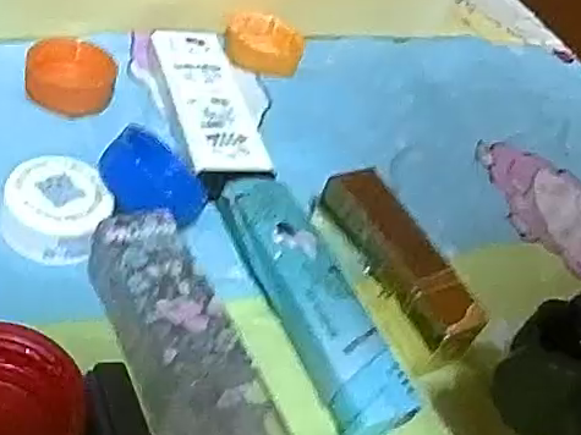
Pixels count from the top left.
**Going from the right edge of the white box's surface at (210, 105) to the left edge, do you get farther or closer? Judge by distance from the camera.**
Closer

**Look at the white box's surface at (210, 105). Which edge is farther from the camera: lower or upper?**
Upper

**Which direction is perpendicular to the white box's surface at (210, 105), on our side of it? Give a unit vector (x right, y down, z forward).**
(0.26, -0.71, -0.66)

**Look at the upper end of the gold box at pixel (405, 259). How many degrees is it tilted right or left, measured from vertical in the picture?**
38° left

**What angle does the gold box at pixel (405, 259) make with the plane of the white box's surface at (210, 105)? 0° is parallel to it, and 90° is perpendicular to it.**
2°

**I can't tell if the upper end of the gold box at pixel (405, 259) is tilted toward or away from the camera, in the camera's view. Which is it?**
Away

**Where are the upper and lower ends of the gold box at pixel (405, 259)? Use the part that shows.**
(336, 173) and (470, 347)

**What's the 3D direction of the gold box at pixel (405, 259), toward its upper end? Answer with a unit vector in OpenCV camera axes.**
(-0.53, -0.69, 0.49)

